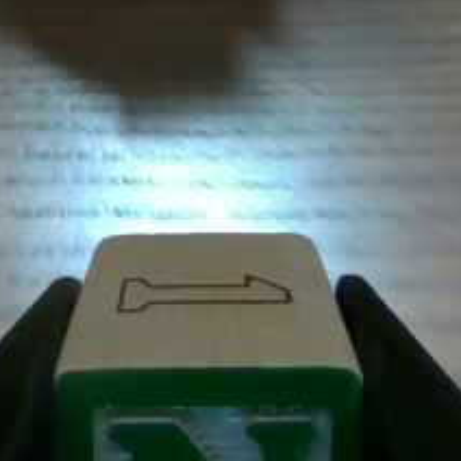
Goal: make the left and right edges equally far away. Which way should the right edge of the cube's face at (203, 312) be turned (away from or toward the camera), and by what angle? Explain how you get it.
Normal (right, down, forward): x=-0.04, y=-0.90, z=-0.44
Result: turn it away from the camera by 6 degrees
